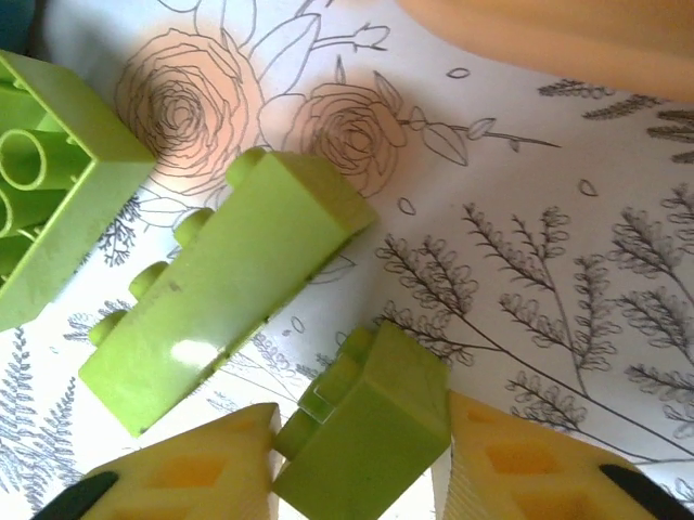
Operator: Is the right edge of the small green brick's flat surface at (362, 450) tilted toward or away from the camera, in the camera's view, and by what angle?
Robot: 6 degrees toward the camera.
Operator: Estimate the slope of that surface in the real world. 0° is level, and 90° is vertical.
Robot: 6 degrees.
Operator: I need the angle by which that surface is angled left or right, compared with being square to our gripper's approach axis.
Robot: 7 degrees left.
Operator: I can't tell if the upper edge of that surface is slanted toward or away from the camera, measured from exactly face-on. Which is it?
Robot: Toward the camera.
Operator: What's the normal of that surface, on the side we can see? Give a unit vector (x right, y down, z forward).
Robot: x=-0.12, y=0.22, z=-0.97
